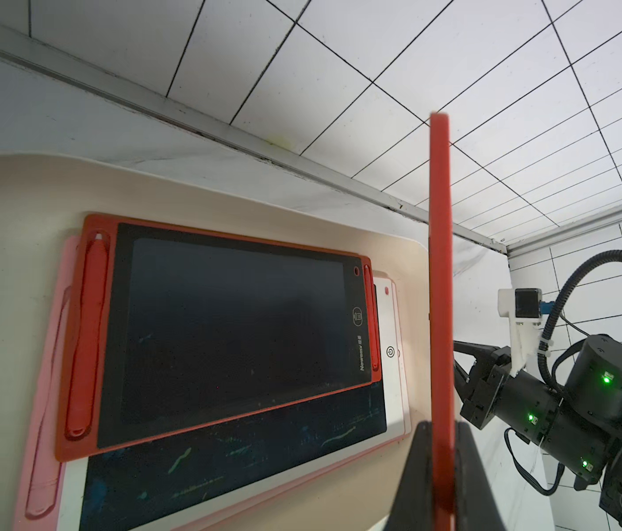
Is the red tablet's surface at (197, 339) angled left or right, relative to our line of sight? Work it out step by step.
Normal (right, down, forward): (0.48, -0.24, -0.84)
Result: Right
